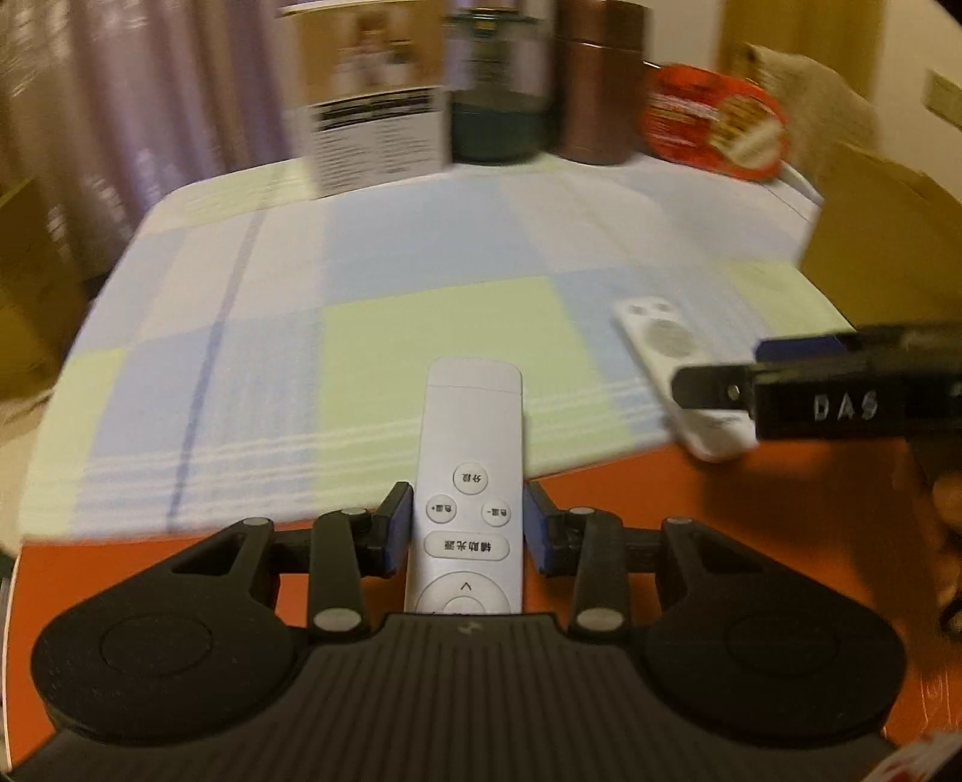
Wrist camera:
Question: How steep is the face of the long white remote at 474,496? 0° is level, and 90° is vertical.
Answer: 10 degrees

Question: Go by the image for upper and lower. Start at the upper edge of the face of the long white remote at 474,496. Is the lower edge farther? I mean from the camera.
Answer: no

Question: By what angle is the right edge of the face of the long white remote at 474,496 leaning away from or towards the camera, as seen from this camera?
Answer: away by 6 degrees

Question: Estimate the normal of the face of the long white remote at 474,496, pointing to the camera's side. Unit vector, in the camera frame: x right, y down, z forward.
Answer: [0.10, -0.51, -0.86]

